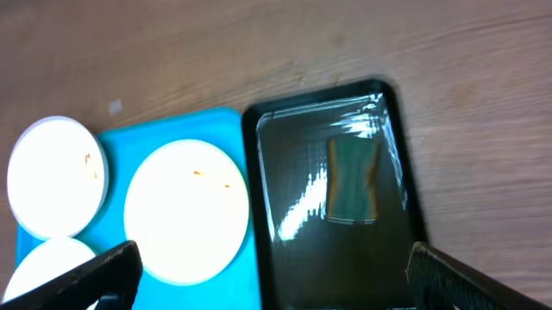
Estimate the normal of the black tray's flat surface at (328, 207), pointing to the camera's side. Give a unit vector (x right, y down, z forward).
x=-0.25, y=-0.14, z=-0.96
